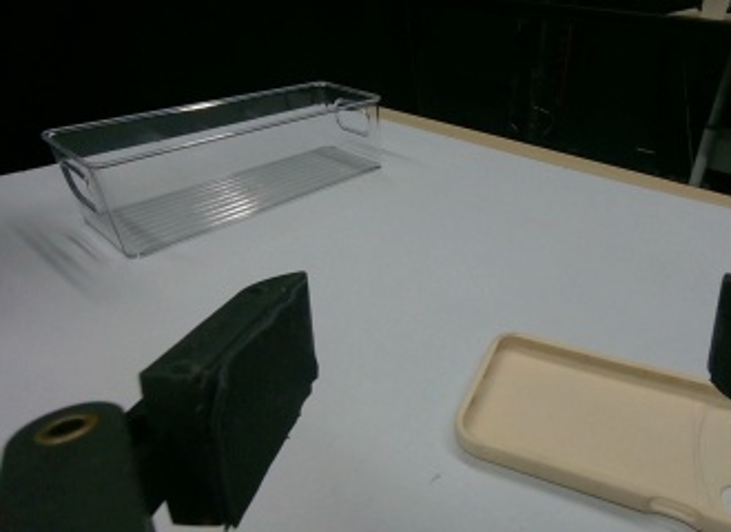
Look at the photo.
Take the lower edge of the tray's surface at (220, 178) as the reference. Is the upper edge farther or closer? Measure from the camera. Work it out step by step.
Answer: Normal (right, down, forward): (0.67, 0.32, -0.67)
Result: Closer.
